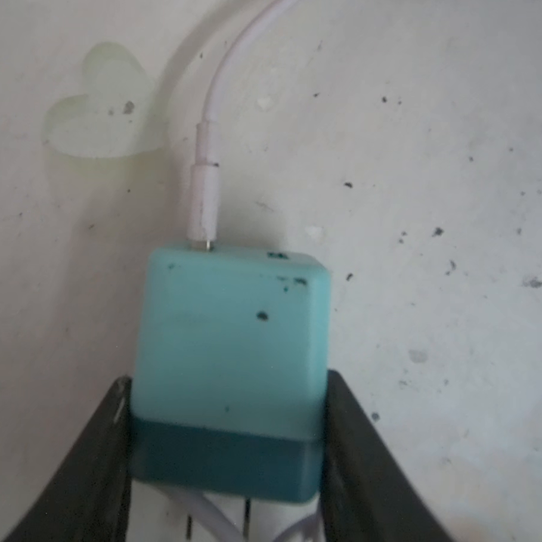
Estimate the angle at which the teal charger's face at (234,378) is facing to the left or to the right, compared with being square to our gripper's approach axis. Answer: 4° left
